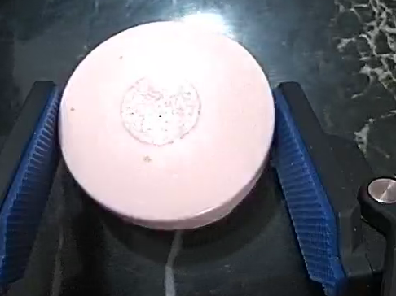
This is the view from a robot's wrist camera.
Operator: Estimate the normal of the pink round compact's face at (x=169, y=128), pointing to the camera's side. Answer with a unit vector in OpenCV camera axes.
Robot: [-0.07, -0.27, -0.96]
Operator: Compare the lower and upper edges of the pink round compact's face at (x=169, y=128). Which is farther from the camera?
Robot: the upper edge
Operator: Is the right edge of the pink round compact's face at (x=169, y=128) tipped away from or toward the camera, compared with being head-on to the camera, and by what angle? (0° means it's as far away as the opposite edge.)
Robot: toward the camera by 7°
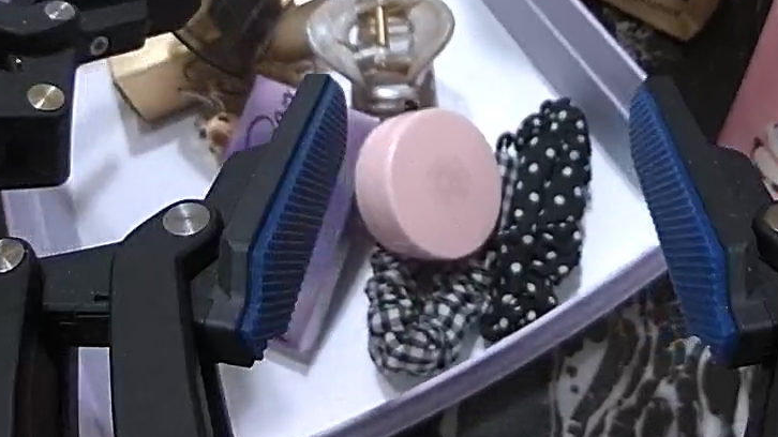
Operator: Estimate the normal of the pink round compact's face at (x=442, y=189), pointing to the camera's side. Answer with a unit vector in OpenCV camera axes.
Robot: [0.55, -0.07, -0.83]
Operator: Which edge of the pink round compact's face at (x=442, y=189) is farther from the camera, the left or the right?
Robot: the right edge
